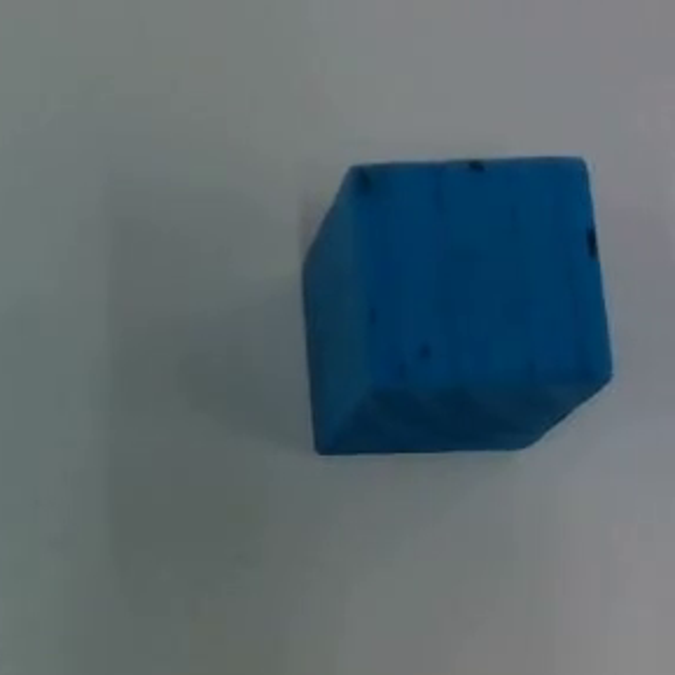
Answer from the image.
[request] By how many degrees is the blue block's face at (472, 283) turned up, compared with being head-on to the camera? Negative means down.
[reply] 25
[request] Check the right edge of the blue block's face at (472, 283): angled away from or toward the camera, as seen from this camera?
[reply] Away
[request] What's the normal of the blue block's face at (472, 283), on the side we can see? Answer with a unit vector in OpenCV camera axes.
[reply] (0.19, -0.38, -0.90)
